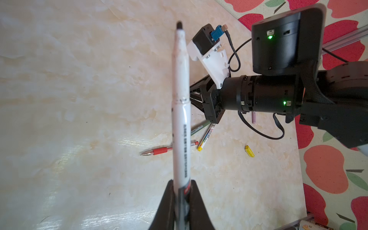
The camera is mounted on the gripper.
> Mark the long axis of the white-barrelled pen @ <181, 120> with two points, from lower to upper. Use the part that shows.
<181, 229> and <180, 21>
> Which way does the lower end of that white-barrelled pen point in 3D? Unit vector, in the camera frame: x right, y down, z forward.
[0.00, 0.97, 0.23]
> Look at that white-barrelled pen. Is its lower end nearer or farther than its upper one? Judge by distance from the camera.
Farther
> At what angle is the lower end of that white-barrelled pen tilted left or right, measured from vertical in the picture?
0°
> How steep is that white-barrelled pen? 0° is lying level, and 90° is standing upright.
21°
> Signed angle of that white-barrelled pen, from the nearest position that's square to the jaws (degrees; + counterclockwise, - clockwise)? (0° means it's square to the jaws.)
0
